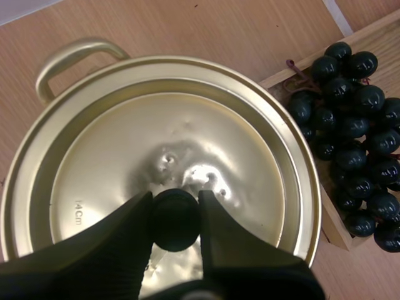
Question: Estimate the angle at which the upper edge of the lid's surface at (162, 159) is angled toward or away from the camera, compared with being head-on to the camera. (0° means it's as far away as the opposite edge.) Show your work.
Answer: Normal (right, down, forward): [0.11, -0.04, -0.99]
Result: 0 deg

